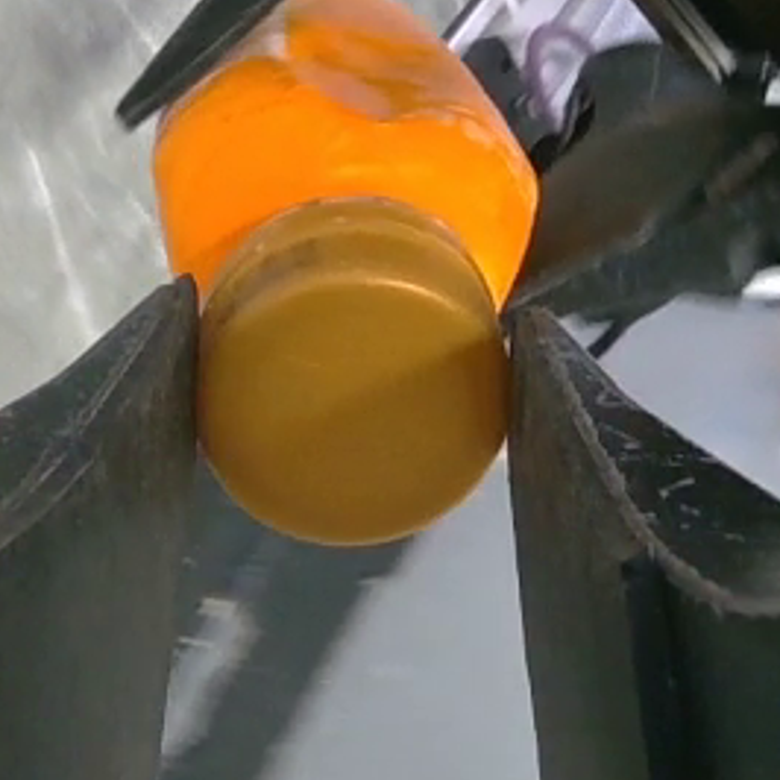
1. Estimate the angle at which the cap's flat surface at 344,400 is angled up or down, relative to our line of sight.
down by 26°
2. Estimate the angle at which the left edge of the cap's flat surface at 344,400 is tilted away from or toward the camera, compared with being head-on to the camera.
toward the camera by 1°
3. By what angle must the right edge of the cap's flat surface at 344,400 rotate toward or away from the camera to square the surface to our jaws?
turn it toward the camera by 4°
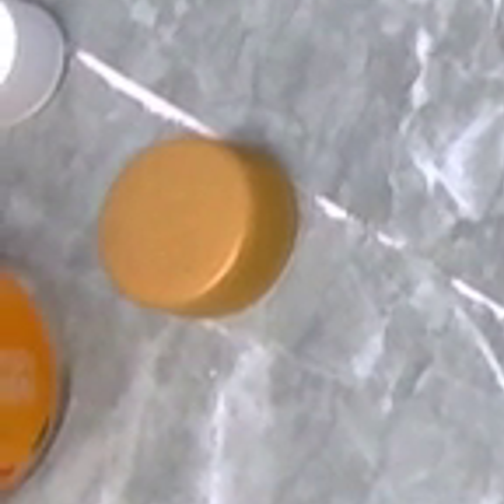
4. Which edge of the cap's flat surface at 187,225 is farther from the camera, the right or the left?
the left edge
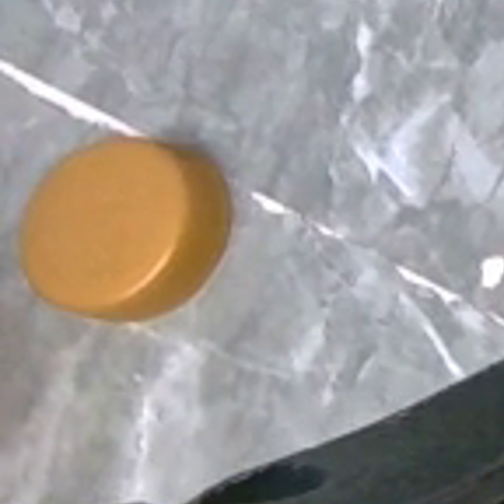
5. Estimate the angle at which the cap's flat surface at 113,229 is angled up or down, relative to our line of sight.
up by 13°
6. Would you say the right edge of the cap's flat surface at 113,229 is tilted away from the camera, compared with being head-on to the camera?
no
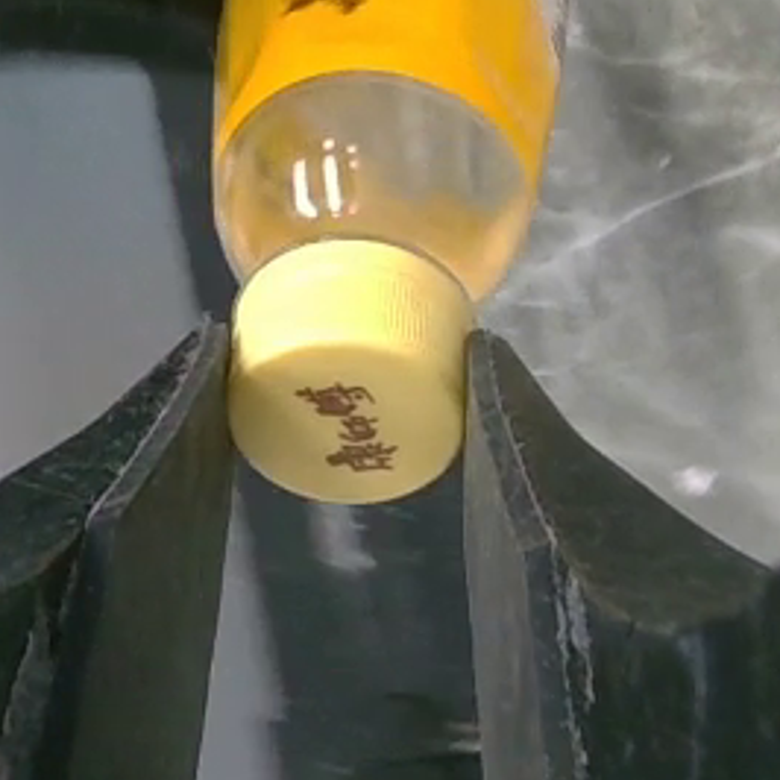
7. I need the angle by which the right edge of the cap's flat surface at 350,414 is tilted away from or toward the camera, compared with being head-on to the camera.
toward the camera by 2°
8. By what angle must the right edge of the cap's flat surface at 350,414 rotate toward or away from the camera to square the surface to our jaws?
turn it toward the camera by 1°
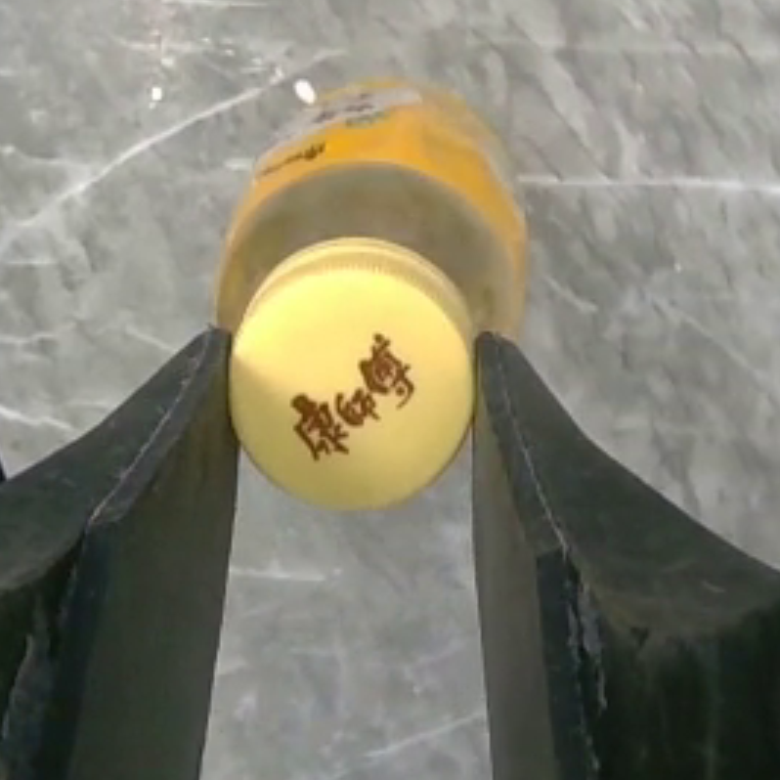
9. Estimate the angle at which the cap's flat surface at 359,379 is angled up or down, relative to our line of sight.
down by 9°
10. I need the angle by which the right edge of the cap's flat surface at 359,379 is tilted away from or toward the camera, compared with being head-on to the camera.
toward the camera by 5°
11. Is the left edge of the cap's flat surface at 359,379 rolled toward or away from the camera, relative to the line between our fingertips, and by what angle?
away from the camera by 3°
